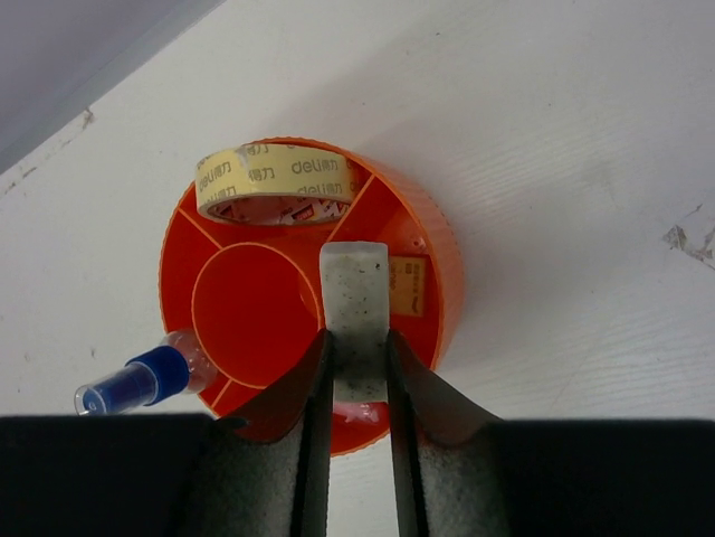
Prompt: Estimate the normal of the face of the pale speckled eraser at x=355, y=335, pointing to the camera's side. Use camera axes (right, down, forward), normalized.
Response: (0.00, 0.24, -0.97)

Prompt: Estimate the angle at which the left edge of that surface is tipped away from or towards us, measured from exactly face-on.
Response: 0°.

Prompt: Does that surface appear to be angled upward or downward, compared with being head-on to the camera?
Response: Downward.

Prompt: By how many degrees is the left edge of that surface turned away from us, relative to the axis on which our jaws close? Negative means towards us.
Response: -1

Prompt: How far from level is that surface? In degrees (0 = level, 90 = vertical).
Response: 22°.

